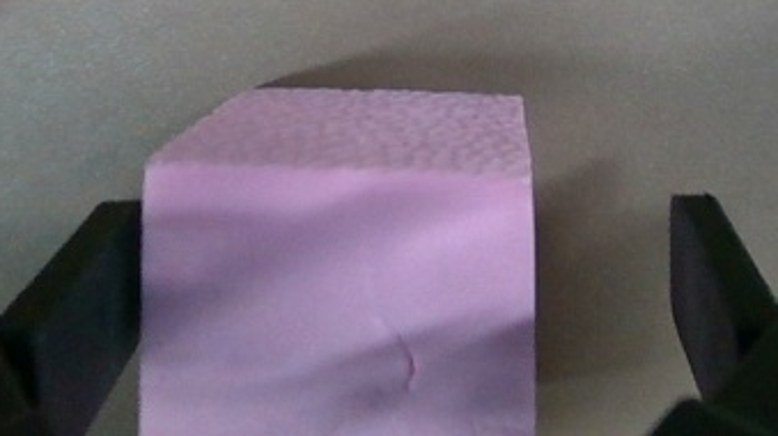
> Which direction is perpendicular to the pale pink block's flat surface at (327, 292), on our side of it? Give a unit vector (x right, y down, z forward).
(-0.11, 0.29, -0.95)
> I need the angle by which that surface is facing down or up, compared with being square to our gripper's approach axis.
up by 10°
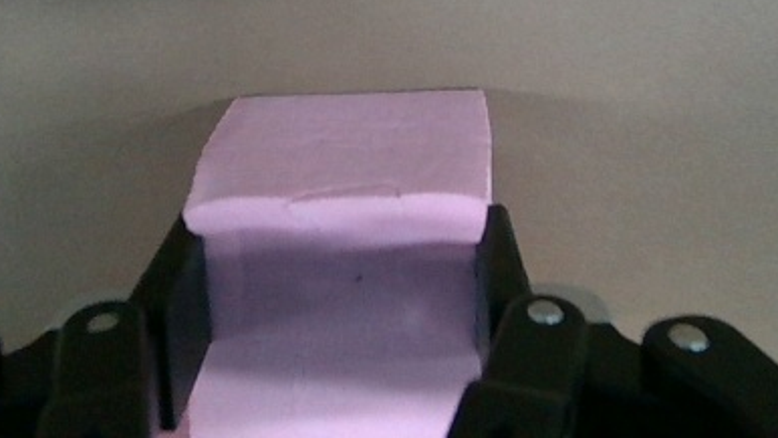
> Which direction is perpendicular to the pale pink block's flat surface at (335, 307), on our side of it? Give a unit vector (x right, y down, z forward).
(-0.06, 0.47, -0.88)
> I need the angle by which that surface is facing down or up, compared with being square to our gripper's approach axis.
down by 3°
